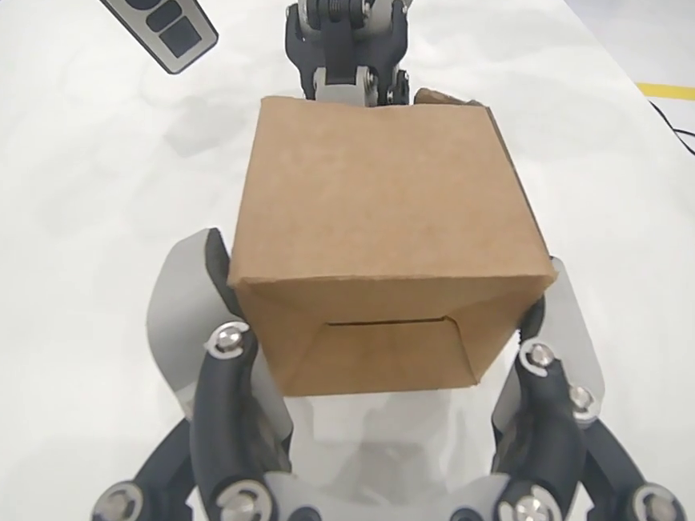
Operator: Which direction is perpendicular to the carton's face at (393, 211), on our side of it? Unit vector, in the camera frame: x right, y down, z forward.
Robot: (-0.02, -0.58, -0.81)
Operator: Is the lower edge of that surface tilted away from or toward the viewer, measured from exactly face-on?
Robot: toward
